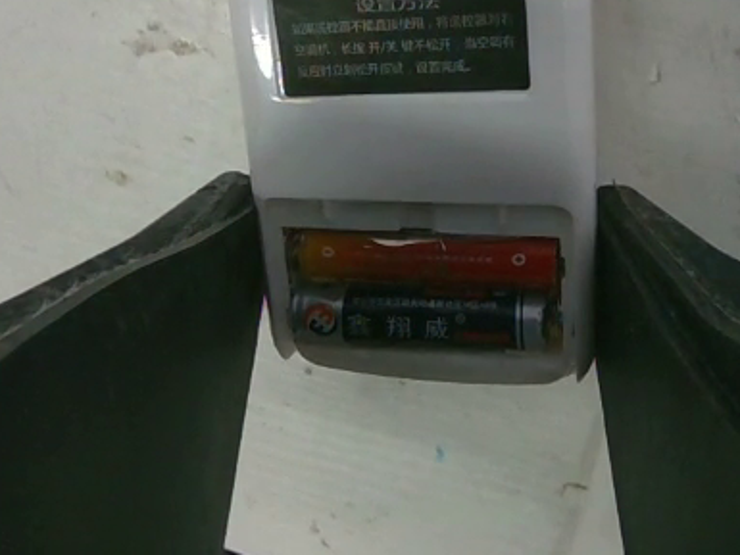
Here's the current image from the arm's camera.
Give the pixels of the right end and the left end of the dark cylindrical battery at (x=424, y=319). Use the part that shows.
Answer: (x=558, y=324) and (x=290, y=313)
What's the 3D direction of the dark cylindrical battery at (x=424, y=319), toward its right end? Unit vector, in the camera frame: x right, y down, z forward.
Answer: x=0.97, y=0.04, z=-0.22
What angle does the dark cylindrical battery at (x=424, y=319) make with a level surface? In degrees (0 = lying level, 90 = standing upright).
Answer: 4 deg
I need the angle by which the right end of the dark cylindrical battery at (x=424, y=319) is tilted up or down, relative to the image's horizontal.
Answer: down by 2 deg
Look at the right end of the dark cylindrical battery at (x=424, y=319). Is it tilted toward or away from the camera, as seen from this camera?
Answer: toward the camera
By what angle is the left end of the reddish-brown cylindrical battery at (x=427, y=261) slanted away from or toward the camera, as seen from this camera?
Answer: away from the camera by 12 deg
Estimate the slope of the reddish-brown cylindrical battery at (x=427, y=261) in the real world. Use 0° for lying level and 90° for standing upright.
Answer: 2 deg
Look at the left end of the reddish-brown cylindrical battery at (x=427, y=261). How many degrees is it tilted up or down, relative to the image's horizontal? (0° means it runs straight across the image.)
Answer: up by 2 deg
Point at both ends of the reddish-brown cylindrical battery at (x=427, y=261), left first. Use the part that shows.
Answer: (x=293, y=257) and (x=560, y=264)
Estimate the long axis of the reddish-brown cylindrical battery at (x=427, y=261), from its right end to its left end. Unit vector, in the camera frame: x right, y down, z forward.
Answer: x=-0.96, y=-0.04, z=0.26
